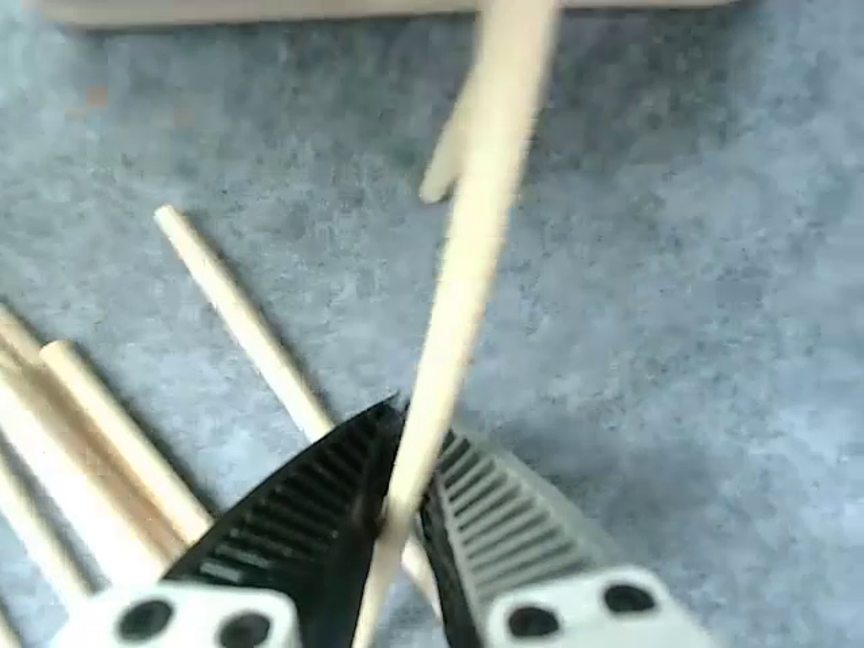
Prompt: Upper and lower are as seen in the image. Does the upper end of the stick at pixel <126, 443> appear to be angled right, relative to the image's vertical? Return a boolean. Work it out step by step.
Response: Ends: upper <49, 344>; lower <201, 537>
Result: False

